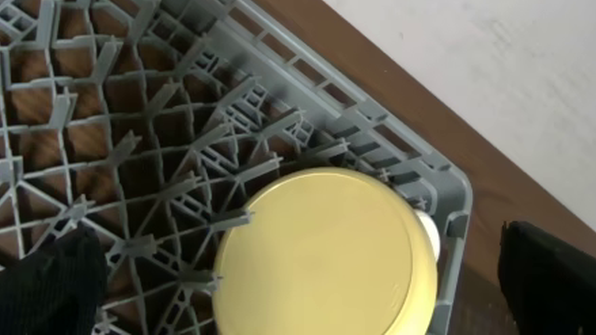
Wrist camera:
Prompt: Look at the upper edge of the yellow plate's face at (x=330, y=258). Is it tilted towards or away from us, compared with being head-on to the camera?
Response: away

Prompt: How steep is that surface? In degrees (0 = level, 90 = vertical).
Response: 50°

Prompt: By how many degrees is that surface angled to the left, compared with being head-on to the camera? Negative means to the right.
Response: 13

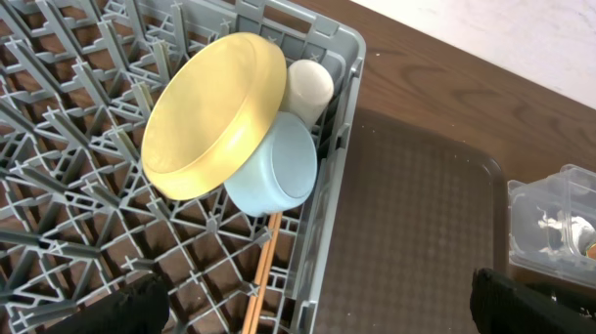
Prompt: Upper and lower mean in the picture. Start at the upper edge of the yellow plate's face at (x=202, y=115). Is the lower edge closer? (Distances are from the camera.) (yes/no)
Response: yes

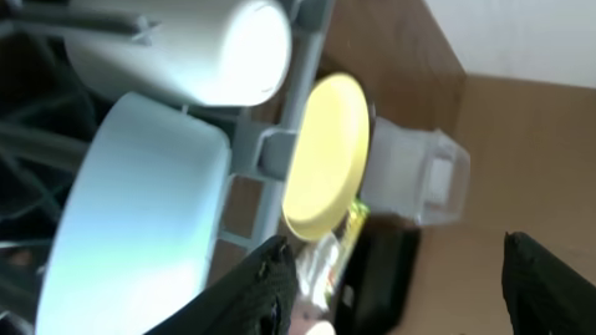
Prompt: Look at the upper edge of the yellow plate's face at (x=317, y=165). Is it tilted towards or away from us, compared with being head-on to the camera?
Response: towards

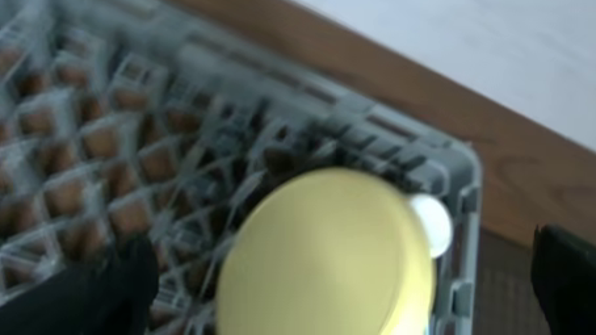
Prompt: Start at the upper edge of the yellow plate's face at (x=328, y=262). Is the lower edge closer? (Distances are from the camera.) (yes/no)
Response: yes

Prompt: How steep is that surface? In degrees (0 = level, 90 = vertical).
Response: 50°

